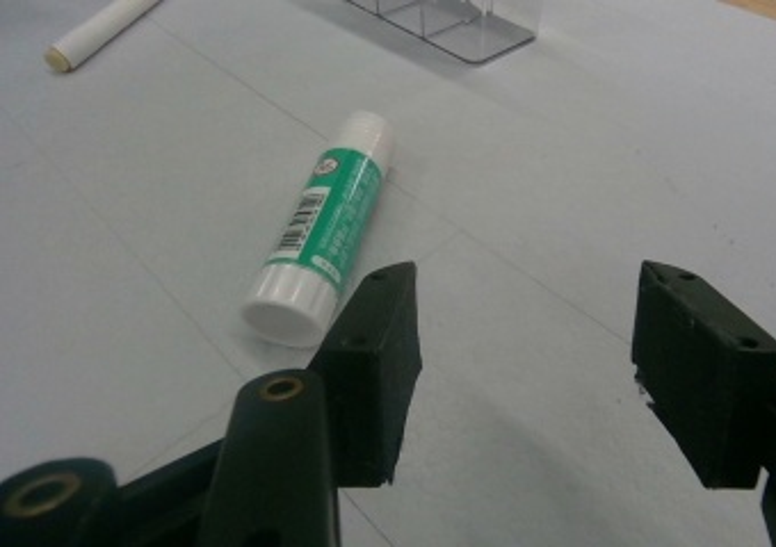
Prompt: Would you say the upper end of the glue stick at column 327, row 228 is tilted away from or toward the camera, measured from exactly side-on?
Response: Away.

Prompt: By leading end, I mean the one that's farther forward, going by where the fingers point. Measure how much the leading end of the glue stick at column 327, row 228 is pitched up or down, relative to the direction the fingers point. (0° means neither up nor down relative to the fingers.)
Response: 34° up.

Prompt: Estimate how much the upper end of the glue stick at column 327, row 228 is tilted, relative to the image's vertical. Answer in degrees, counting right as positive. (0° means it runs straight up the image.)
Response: 23

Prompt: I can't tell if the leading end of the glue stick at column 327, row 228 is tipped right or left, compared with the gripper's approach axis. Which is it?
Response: Right.

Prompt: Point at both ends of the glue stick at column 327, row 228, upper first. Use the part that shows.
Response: column 376, row 115 and column 278, row 343

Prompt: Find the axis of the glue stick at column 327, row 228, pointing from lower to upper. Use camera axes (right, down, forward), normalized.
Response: [0.23, -0.78, 0.58]

